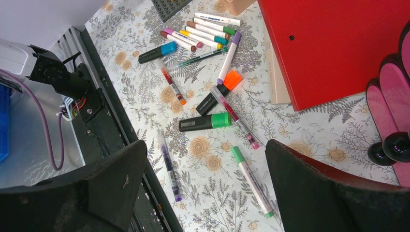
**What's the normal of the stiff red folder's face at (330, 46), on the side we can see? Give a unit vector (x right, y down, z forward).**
x=-0.20, y=0.02, z=-0.98

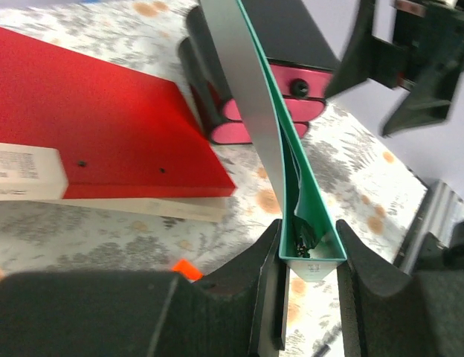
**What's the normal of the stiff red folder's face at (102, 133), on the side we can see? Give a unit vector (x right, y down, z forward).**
x=0.56, y=-0.65, z=-0.51

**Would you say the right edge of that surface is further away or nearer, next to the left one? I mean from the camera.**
further away

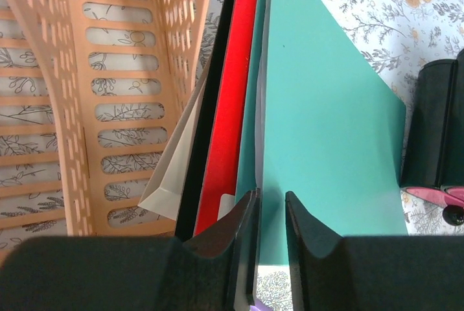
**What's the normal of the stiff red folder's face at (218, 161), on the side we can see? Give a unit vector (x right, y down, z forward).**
x=0.34, y=-0.13, z=-0.93

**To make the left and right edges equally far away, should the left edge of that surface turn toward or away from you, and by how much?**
turn it 17 degrees away from me

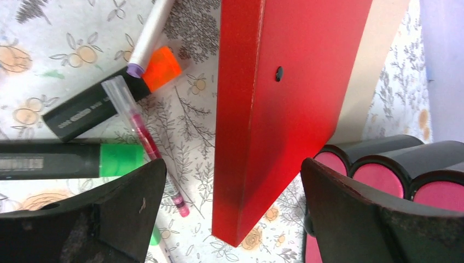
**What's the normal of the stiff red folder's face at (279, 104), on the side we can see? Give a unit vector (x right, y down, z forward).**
x=0.82, y=0.28, z=-0.50

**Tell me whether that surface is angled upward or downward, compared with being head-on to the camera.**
down

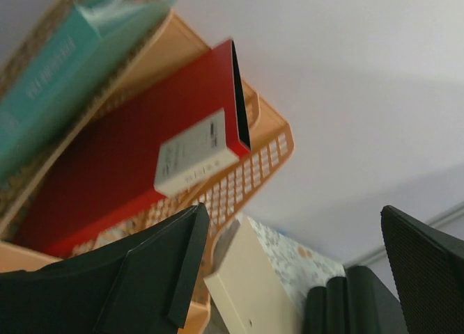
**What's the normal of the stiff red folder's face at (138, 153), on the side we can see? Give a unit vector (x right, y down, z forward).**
x=-0.56, y=-0.55, z=-0.61

